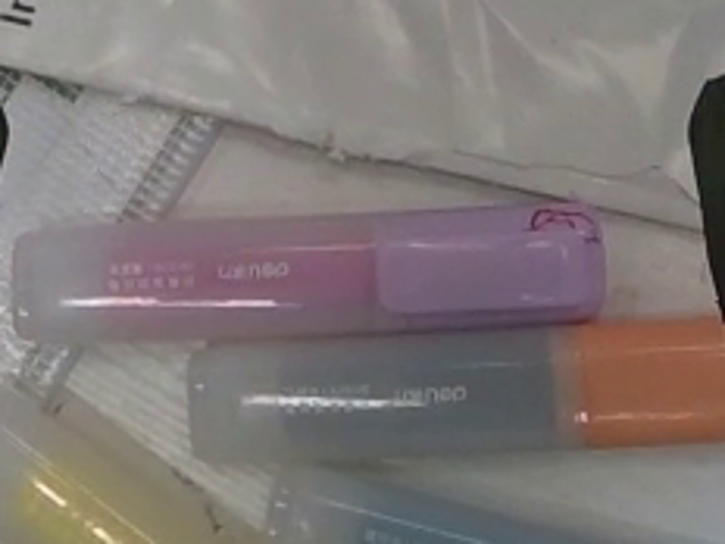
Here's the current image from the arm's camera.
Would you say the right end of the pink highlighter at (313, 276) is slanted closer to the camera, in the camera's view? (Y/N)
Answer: Y
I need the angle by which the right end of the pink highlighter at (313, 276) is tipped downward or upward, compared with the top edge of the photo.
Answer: up by 2°
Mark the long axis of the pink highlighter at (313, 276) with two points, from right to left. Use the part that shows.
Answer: (603, 263) and (13, 288)
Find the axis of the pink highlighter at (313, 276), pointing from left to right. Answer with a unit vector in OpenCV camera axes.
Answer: [0.98, -0.04, -0.17]
